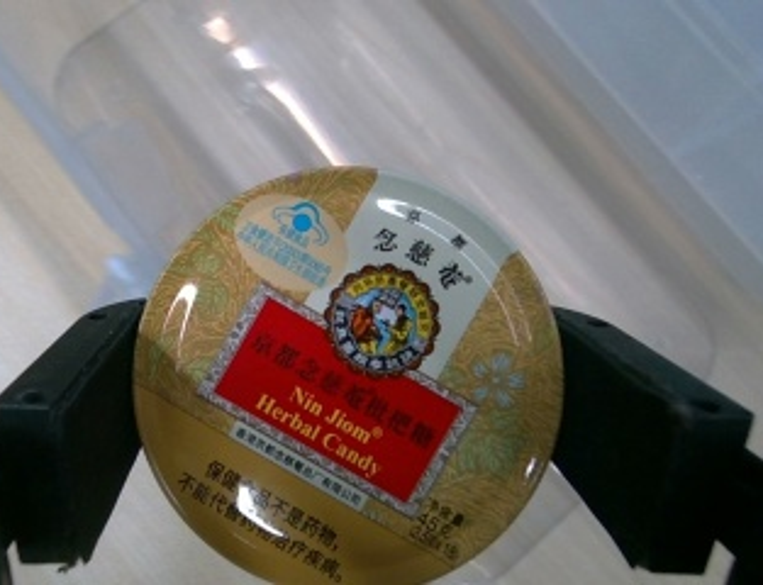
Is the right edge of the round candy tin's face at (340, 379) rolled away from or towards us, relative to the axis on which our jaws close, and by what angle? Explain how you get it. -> Normal (right, down, forward): [0.16, 0.00, -0.99]
Line between the fingertips: [0.98, 0.01, 0.19]
Result: Towards us by 1 degree
